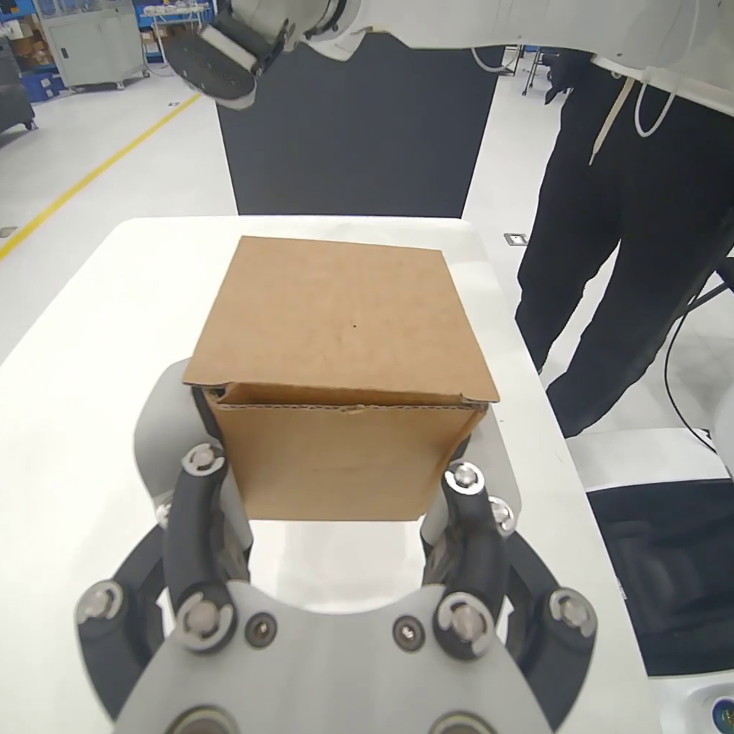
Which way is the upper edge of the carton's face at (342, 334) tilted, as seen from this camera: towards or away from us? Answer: Away
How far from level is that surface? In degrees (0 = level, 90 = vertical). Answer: 5°
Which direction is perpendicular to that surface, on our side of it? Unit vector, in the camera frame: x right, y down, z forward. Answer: (0.12, -0.70, -0.71)
